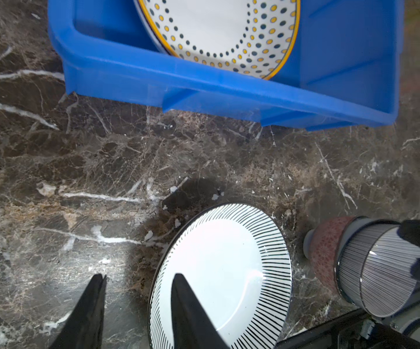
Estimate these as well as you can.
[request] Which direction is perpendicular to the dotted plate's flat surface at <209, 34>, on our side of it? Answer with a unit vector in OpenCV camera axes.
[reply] (0.61, -0.05, -0.79)
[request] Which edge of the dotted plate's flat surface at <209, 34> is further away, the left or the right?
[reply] Right
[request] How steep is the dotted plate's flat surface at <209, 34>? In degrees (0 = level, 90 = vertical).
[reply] 5 degrees
